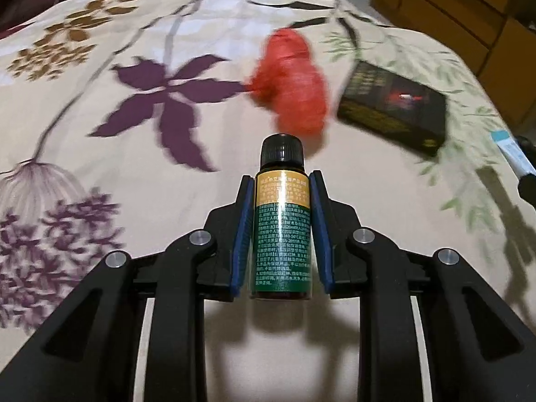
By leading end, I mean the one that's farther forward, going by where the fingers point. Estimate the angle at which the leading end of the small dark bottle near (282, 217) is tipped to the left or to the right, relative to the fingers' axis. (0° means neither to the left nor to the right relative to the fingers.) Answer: to the right by 4°
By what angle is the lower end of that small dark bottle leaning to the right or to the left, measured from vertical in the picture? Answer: to the left by 4°
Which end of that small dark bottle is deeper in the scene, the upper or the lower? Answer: the upper end
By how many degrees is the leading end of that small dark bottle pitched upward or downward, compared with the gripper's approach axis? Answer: upward by 34°
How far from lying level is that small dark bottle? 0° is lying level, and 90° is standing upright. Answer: 4°
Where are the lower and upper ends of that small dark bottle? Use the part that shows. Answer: (277, 299) and (287, 134)
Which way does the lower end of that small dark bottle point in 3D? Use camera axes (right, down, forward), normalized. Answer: (-0.08, 0.92, -0.38)
